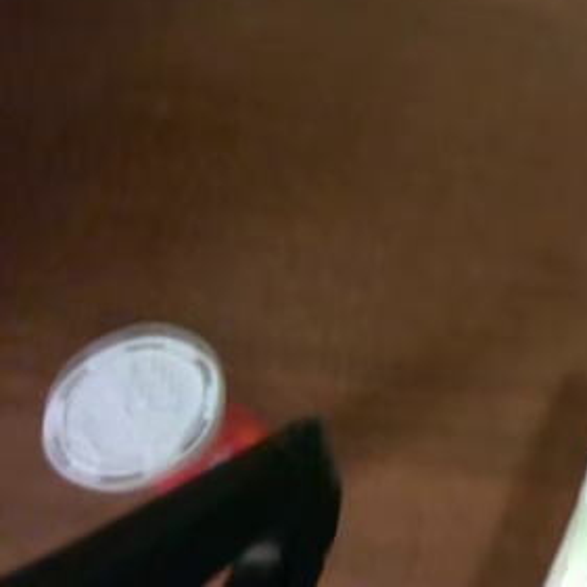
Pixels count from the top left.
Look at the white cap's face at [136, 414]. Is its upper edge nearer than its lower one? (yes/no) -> No.
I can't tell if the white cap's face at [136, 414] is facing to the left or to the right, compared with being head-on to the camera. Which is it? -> Left.
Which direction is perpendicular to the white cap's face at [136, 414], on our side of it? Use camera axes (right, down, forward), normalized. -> (-0.18, -0.35, -0.92)
